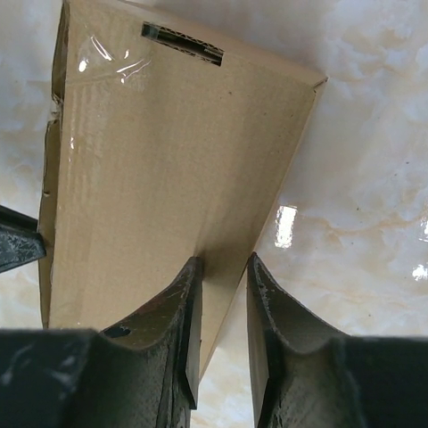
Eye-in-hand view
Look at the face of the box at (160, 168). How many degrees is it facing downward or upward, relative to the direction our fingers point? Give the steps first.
Normal (right, down, forward): [-0.30, 0.39, -0.87]
Fingers: [0.04, -0.76, 0.65]
Result: Up by 26 degrees.

